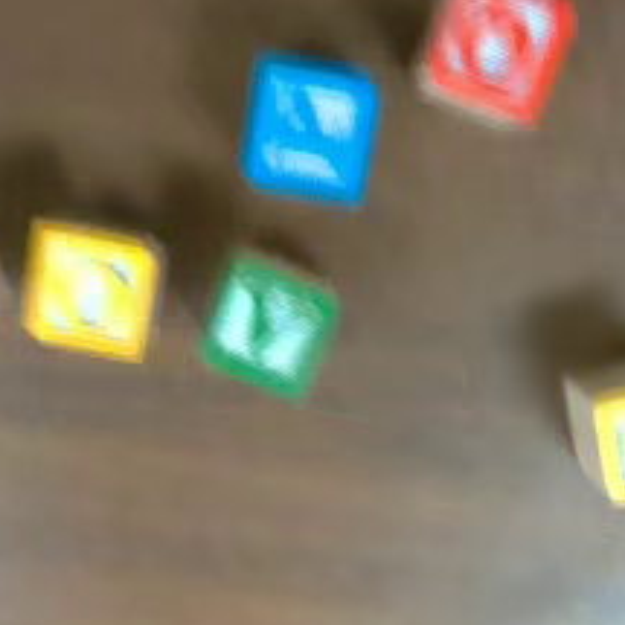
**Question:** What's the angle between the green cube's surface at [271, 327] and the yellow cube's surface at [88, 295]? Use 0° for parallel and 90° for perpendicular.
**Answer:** 0°

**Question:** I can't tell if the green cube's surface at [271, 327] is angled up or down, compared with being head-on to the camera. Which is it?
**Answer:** Down

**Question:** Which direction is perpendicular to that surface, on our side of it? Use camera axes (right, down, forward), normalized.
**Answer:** [0.04, 0.19, -0.98]

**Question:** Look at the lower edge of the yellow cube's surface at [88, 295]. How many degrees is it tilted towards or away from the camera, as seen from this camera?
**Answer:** Away from the camera by 10°

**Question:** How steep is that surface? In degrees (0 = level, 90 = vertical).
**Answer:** 1°

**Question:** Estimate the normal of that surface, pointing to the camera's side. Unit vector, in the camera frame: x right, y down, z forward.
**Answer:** [0.03, 0.19, -0.98]

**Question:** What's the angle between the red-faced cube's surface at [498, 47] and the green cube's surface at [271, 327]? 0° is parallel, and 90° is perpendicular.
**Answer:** 0°

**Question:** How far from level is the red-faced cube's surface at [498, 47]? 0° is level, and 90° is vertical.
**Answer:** 1°

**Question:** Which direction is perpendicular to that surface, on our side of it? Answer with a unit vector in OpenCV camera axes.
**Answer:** [0.04, 0.19, -0.98]

